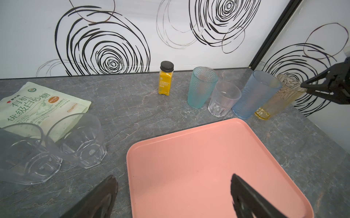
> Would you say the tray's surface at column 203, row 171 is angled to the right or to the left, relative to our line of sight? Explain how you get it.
Normal (right, down, forward): (0.16, -0.66, -0.73)
Result: To the right.
